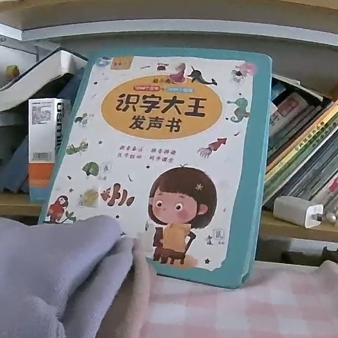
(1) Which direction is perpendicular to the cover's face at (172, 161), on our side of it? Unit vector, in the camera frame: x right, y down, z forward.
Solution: x=-0.21, y=-0.40, z=-0.89
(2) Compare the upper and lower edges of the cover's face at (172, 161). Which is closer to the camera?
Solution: lower
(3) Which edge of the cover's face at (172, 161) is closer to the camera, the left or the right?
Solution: right
